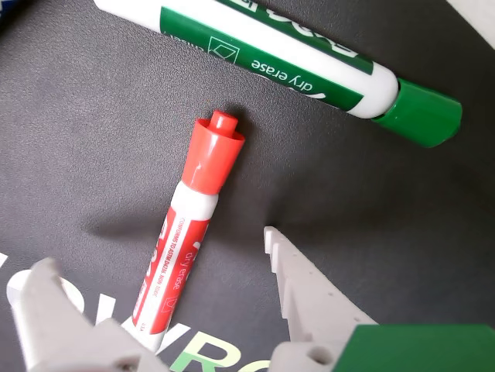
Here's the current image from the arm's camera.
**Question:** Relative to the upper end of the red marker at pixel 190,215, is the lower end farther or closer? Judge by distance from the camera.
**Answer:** farther

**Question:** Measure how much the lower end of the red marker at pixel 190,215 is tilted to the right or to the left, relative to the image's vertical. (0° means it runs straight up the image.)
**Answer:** left by 20°

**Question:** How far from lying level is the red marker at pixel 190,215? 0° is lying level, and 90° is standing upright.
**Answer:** 1°

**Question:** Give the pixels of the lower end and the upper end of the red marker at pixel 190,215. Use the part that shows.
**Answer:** 141,349 and 227,114

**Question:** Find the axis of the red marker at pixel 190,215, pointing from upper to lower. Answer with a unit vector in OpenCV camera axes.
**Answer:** x=-0.40, y=0.88, z=0.28

